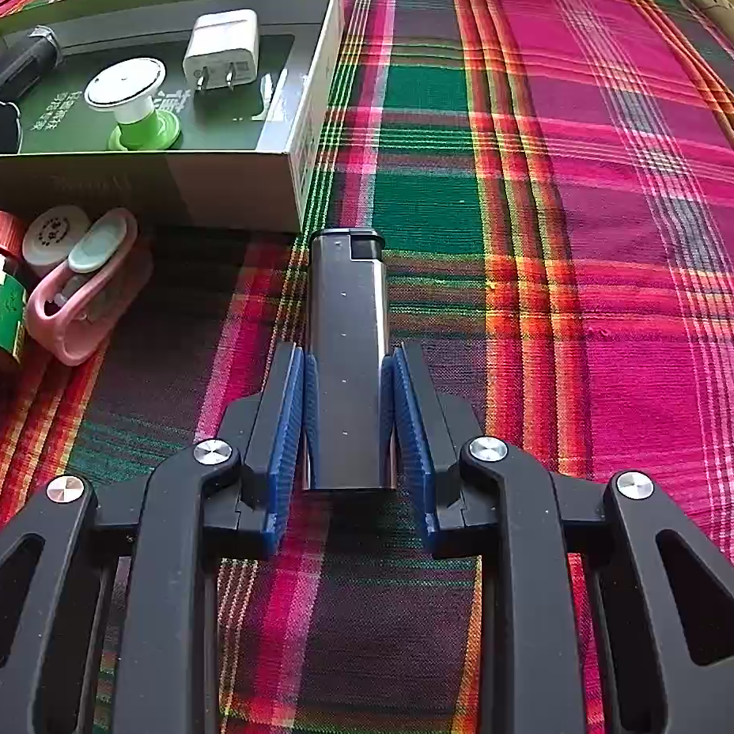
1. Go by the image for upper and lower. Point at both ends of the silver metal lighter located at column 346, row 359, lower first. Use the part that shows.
column 340, row 490 and column 351, row 228
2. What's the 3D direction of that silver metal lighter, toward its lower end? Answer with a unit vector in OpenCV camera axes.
[-0.01, 0.91, -0.40]
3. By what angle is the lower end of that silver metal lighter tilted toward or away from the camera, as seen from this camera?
27° toward
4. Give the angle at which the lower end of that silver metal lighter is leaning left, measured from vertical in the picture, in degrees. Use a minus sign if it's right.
2
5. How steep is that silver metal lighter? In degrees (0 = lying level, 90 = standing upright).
1°
